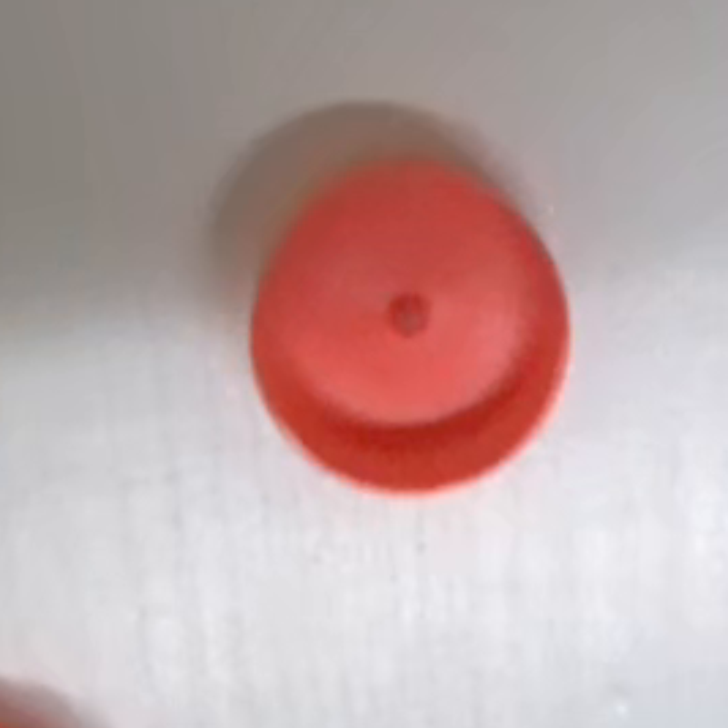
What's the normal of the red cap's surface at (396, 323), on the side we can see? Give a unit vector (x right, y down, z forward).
x=-0.03, y=0.28, z=-0.96
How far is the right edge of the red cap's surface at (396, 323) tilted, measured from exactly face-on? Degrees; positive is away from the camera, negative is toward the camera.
-1
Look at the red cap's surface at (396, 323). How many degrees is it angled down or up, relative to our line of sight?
15° down
